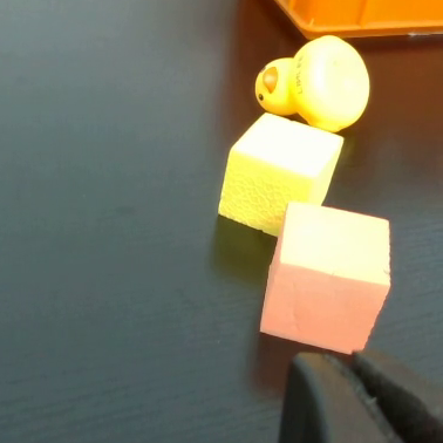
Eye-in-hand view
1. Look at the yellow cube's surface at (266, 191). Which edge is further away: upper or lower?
Lower.
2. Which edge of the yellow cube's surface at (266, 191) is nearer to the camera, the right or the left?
Right.
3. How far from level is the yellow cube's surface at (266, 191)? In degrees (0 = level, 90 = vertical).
87 degrees.
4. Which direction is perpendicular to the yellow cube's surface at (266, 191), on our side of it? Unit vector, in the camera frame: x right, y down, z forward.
x=-0.43, y=0.50, z=-0.75
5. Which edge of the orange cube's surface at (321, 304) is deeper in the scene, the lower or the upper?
Lower.
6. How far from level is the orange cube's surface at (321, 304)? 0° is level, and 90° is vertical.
85 degrees.
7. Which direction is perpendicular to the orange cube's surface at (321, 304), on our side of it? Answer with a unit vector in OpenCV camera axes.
x=-0.20, y=0.54, z=-0.82
